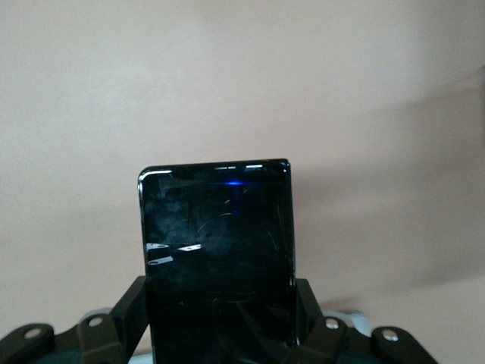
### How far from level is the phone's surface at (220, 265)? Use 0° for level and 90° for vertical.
7°

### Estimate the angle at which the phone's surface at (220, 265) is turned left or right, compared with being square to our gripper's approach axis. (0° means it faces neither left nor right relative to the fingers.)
0°

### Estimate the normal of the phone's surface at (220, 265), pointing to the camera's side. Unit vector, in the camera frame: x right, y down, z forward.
(0.00, 0.04, -1.00)

